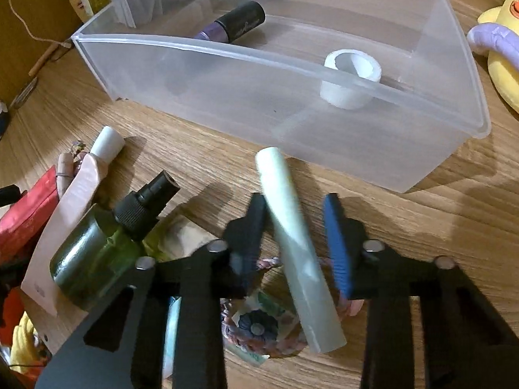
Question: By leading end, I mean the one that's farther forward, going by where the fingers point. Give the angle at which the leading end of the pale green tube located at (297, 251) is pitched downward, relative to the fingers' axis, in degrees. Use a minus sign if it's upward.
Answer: -37

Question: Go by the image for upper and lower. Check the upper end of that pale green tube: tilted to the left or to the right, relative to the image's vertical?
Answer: left

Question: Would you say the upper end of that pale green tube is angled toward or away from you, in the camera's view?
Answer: away

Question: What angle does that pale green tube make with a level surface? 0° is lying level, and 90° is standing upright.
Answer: 5°

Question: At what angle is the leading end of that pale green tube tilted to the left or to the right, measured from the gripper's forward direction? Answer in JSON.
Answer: {"direction": "left", "degrees": 21}

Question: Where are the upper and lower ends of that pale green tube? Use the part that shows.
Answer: (266, 148) and (332, 351)

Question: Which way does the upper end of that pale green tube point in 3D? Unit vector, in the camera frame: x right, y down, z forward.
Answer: x=-0.21, y=-0.87, z=0.44

